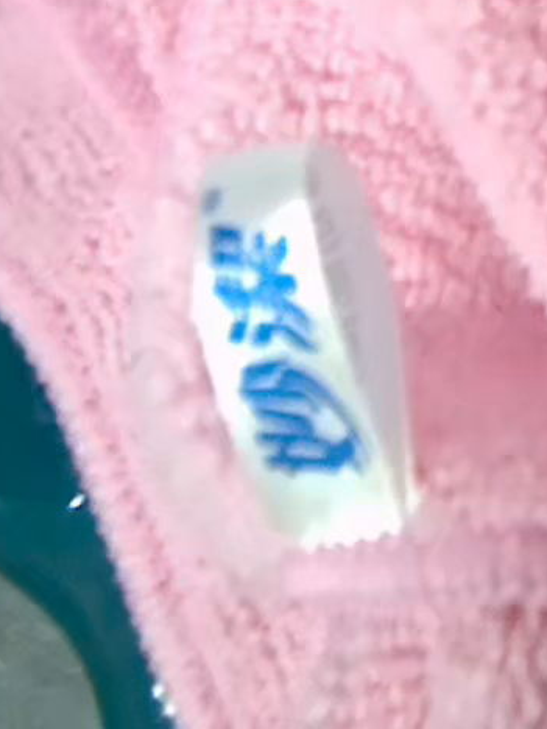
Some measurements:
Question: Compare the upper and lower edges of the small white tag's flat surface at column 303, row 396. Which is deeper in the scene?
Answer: The lower edge

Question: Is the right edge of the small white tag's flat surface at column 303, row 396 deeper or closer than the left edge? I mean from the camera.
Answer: Closer

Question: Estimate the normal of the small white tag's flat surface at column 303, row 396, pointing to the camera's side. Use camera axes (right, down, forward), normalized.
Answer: [-0.56, 0.49, -0.67]

